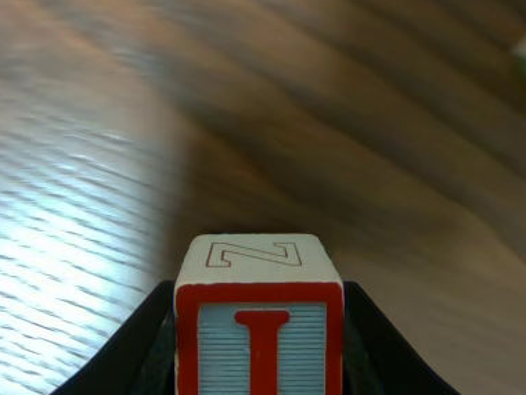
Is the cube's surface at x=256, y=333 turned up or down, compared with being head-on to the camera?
down
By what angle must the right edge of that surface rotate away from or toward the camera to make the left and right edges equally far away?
turn it 3 degrees toward the camera
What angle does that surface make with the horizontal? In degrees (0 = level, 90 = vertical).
4 degrees
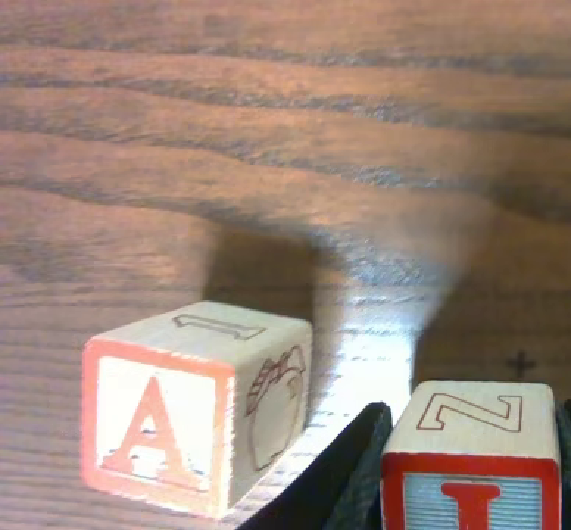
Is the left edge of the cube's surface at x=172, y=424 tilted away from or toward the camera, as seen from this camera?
away
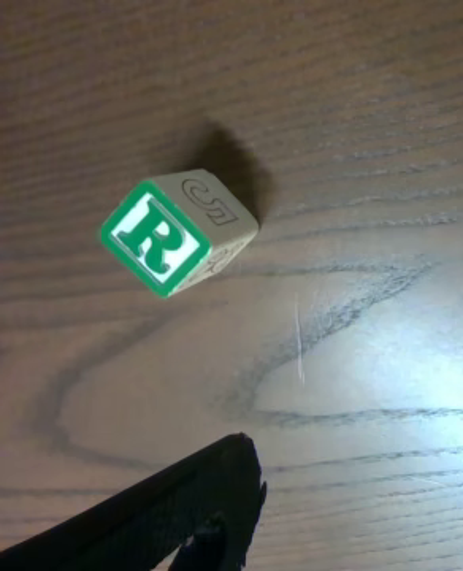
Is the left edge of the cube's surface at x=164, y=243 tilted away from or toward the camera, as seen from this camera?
away
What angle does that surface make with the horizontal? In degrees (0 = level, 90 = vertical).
1 degree
